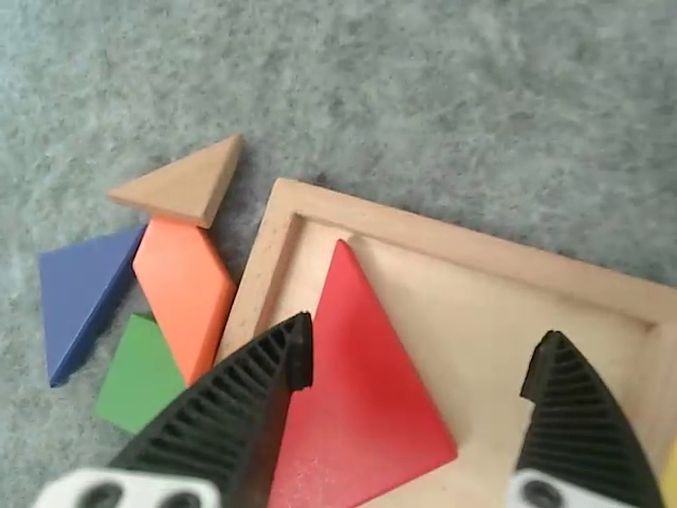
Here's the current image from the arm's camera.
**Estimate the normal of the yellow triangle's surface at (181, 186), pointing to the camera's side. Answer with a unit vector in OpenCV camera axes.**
x=-0.11, y=-0.35, z=-0.93

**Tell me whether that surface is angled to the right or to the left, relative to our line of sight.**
Left

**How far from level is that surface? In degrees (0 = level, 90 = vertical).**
17°

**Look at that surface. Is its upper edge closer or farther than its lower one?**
Farther

